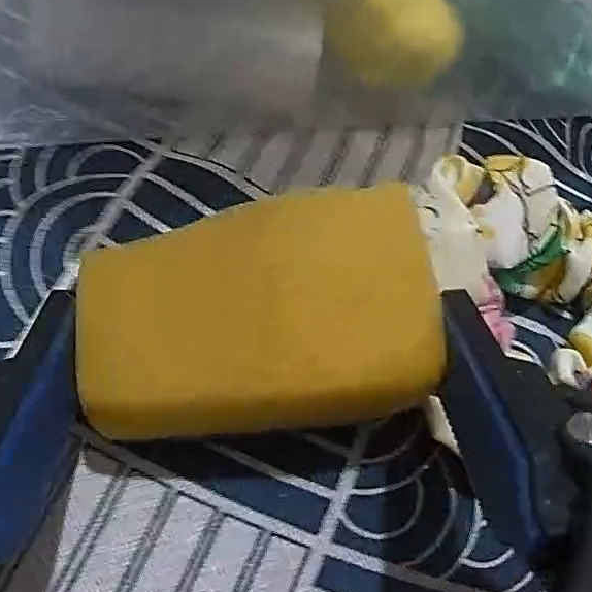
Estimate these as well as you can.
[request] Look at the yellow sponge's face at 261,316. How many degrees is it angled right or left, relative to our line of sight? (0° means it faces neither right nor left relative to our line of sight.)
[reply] 0°
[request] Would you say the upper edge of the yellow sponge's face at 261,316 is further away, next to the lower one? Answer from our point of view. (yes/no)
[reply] Yes
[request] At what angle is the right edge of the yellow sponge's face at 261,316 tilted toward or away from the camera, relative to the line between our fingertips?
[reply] 0°
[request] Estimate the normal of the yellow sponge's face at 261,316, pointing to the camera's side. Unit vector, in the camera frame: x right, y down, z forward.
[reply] x=0.06, y=-0.31, z=-0.95
